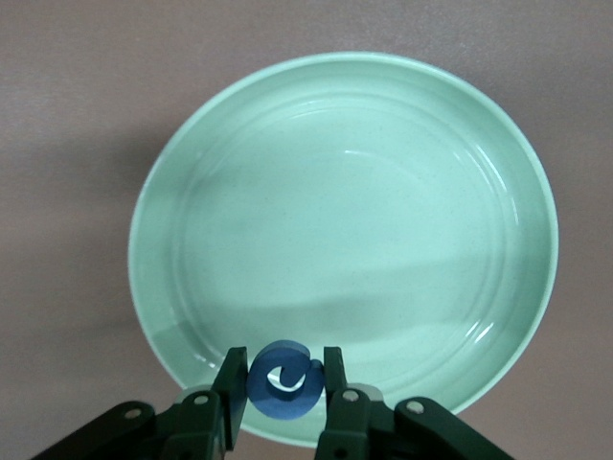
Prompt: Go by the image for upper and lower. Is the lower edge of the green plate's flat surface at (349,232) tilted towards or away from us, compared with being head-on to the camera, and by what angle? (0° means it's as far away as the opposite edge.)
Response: Away by 19°.

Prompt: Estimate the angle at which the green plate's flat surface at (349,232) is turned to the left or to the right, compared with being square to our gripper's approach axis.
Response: Right by 1°.

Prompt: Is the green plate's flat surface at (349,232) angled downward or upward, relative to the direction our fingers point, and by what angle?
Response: Down by 12°.

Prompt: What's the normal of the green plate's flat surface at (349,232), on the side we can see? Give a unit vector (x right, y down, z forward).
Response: [0.02, 0.31, -0.95]

